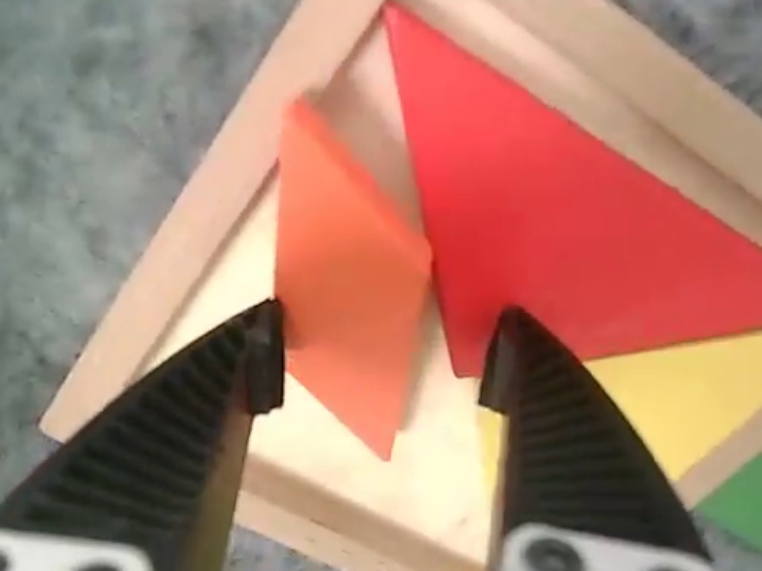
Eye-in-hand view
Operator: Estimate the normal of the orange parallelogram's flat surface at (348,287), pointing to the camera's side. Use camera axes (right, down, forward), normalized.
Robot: x=-0.32, y=0.63, z=-0.71
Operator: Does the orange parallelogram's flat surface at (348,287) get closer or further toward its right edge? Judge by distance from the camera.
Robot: closer
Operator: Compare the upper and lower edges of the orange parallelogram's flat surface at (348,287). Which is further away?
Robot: lower
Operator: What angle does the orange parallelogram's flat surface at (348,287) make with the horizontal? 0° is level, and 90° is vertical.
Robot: 23°
